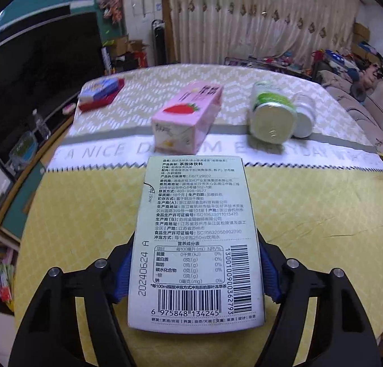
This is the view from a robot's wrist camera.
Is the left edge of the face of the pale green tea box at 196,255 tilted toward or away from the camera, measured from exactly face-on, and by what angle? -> 0 degrees.
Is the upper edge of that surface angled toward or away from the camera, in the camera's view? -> Away.
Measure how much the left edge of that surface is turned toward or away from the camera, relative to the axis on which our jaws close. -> Away by 1 degree.
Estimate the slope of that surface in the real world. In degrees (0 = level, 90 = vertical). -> 3 degrees.
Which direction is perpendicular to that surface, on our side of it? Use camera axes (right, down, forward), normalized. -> [-0.02, -0.63, -0.77]
